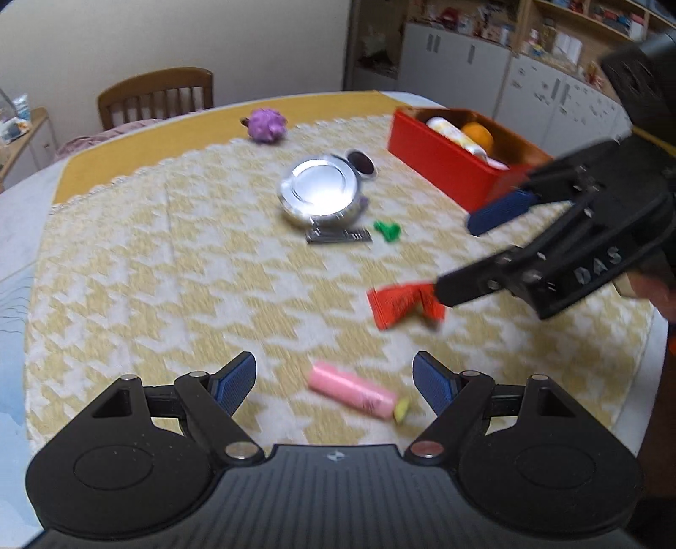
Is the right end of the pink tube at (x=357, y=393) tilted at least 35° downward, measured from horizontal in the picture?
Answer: Nope
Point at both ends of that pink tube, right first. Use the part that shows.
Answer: (x=406, y=414) and (x=308, y=370)
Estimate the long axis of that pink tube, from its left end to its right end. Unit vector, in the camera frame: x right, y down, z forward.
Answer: [0.90, 0.37, -0.23]
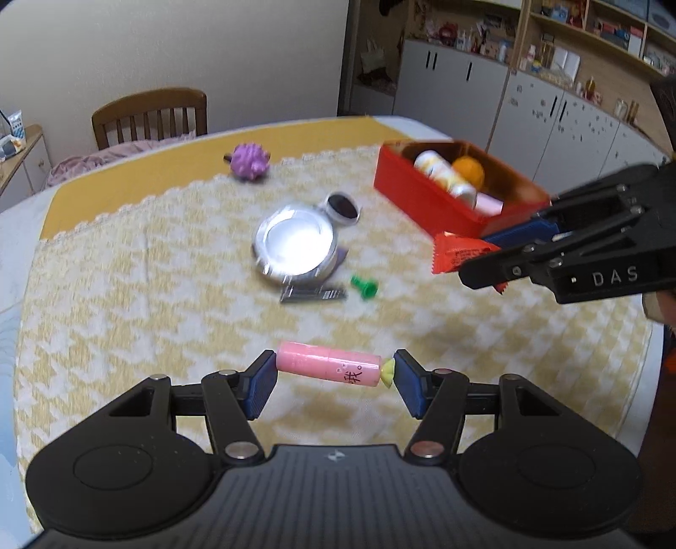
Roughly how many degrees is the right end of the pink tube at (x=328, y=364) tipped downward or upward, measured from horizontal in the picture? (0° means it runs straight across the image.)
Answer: Downward by 11°
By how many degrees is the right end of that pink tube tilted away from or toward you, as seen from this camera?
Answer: Toward me by 3°
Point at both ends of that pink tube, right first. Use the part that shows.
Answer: (x=380, y=373) and (x=276, y=353)
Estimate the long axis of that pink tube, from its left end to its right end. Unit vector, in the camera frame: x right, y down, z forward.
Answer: [0.98, 0.17, -0.07]
